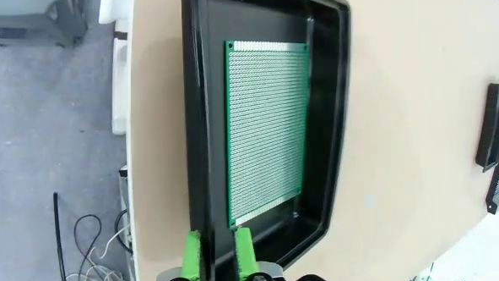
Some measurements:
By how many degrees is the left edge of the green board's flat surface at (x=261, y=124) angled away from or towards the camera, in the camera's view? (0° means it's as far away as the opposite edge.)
towards the camera by 48°
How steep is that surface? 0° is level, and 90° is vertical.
15°
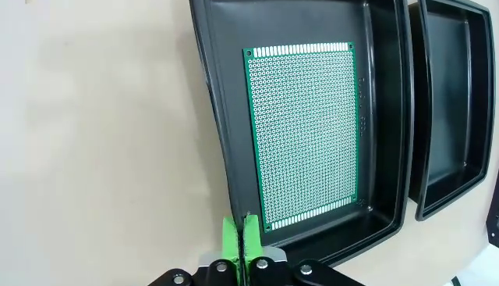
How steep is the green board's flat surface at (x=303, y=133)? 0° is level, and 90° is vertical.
0°
